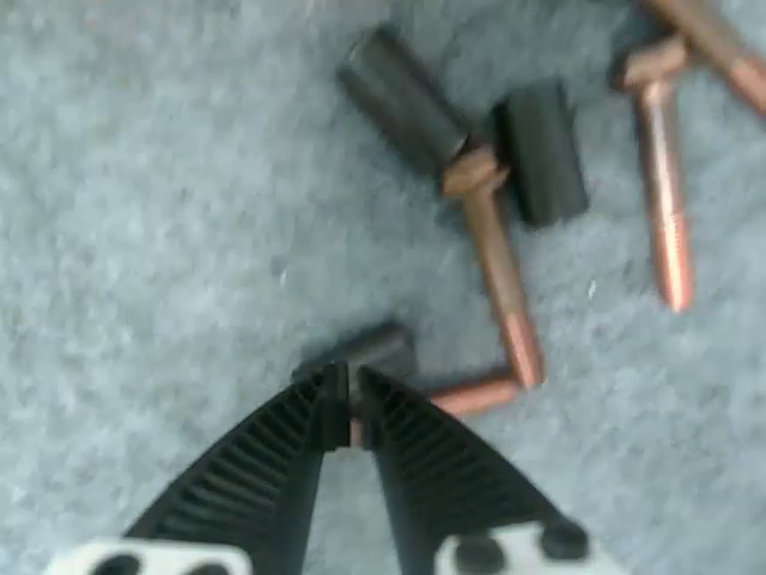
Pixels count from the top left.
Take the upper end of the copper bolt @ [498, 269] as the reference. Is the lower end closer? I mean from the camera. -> no
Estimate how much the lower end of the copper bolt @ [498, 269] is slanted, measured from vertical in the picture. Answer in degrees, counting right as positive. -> 17
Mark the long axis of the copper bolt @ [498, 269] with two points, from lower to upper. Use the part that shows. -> [535, 387] and [463, 153]
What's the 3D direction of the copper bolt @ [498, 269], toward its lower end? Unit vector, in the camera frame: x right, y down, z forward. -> (0.35, 0.85, 0.39)
